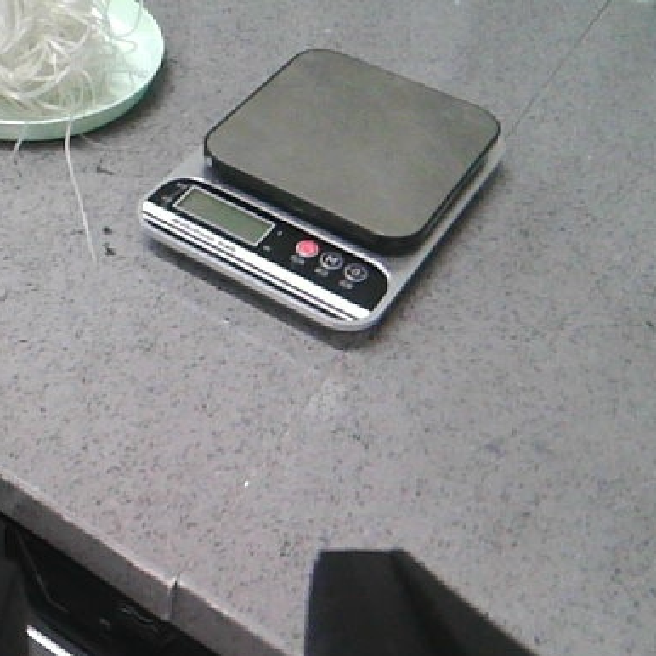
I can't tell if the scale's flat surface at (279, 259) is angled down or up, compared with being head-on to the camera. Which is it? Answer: Up
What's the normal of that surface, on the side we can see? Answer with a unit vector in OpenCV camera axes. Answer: (0.14, -0.59, -0.79)
